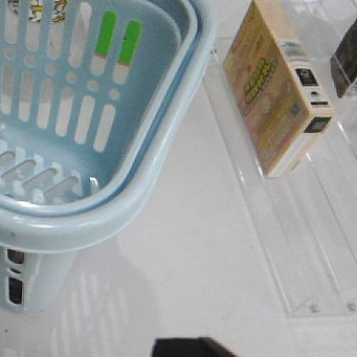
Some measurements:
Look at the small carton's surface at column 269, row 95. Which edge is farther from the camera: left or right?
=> Left.
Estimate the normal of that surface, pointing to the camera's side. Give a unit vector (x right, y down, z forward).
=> [-0.93, 0.01, -0.38]
